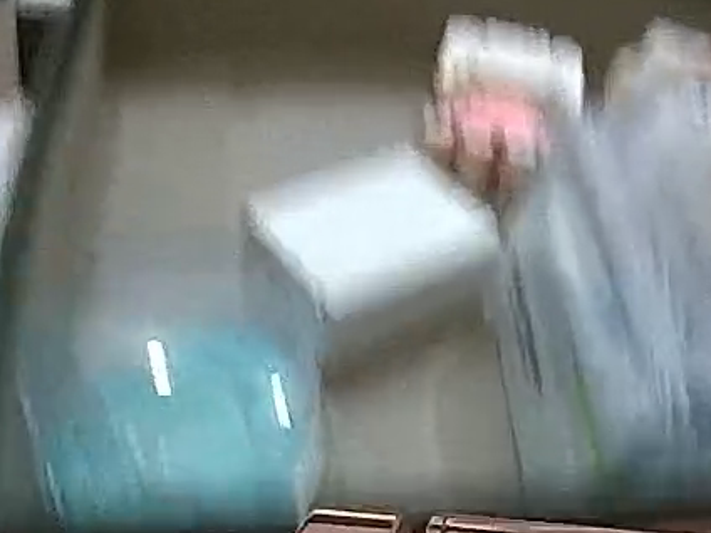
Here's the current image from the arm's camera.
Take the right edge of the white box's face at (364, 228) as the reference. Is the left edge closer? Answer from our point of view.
Yes
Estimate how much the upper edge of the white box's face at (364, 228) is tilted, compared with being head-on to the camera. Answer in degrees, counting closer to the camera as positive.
-51
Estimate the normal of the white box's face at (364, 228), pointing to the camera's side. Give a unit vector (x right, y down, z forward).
x=0.11, y=-0.75, z=-0.66
